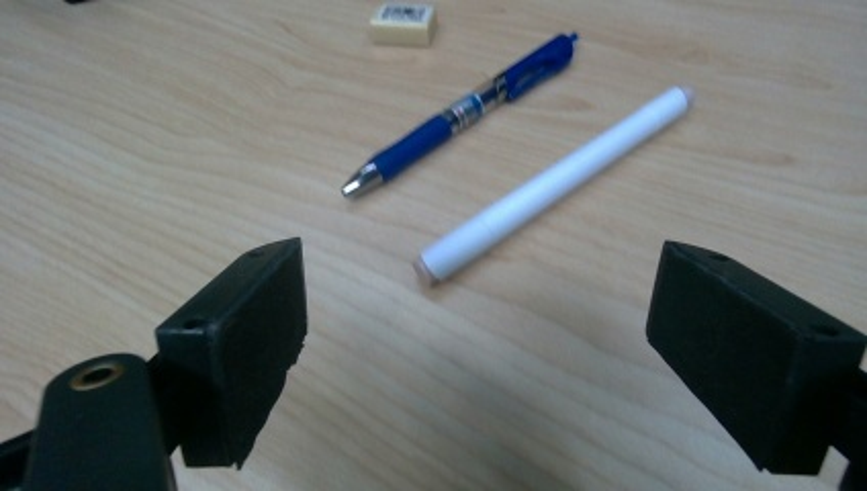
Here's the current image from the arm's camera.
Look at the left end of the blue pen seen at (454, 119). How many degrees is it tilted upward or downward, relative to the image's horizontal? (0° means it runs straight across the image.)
33 degrees down.

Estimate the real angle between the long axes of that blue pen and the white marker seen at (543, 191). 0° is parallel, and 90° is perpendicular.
5 degrees.

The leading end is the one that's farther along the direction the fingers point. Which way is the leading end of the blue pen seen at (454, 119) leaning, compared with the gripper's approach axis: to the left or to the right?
Right.

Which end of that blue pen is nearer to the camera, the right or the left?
Left.

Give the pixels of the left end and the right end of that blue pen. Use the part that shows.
(342, 193) and (579, 38)

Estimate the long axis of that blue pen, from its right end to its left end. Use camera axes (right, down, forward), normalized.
[-0.74, 0.58, -0.35]

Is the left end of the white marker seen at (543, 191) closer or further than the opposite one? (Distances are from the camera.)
Closer.

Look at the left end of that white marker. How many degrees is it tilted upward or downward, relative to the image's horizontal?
34 degrees down.

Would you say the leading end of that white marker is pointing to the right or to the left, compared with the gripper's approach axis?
Right.

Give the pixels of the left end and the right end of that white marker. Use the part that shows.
(418, 274) and (691, 92)

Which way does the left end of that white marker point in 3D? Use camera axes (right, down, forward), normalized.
[-0.79, 0.52, -0.32]

